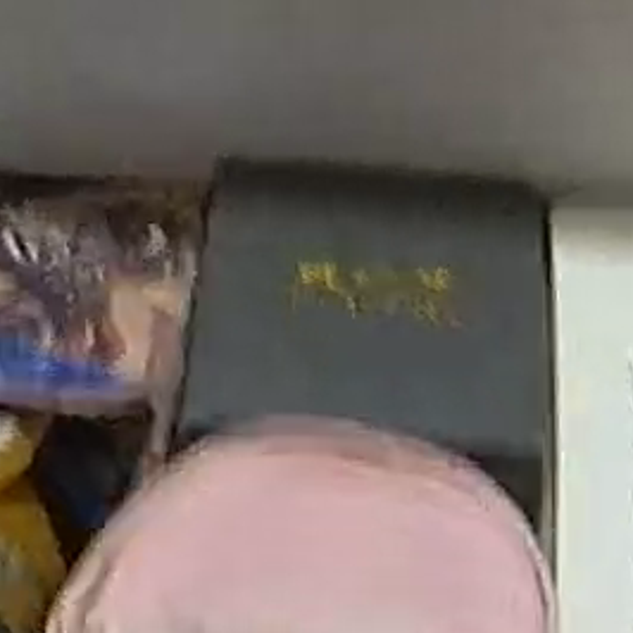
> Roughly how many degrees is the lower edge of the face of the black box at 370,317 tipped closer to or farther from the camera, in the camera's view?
Closer by 42 degrees.
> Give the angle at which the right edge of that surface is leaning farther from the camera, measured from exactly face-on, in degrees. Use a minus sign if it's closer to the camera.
8
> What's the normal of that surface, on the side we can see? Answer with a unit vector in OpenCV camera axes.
x=0.08, y=-0.67, z=-0.74
